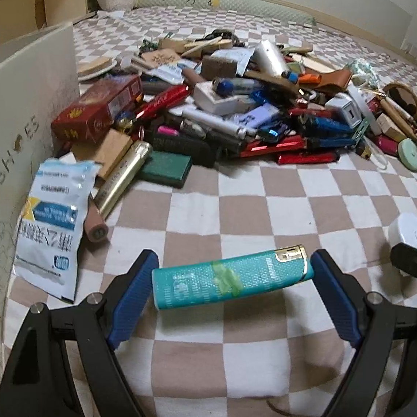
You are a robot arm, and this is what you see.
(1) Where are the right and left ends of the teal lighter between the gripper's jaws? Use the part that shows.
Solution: (x=310, y=258) and (x=152, y=292)
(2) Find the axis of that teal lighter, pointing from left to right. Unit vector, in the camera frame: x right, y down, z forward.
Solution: (0.98, -0.17, 0.07)
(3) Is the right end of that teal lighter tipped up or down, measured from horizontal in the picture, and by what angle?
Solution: up by 12 degrees
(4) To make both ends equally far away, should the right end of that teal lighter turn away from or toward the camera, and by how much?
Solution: turn it toward the camera by 7 degrees
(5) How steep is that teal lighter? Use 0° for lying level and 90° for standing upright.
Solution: 5 degrees
